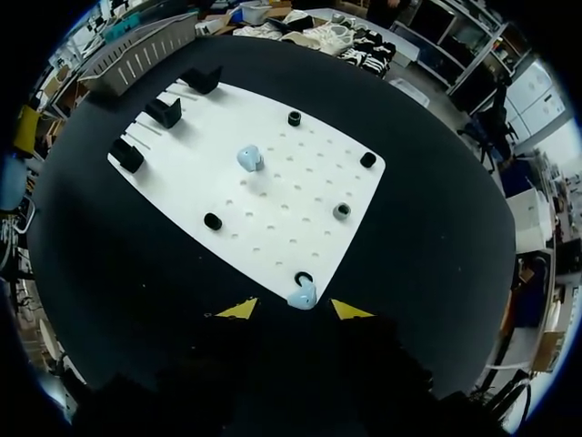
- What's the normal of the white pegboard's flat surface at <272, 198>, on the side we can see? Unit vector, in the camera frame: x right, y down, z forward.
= (0.07, -0.24, -0.97)
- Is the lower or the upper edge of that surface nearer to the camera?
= Lower.
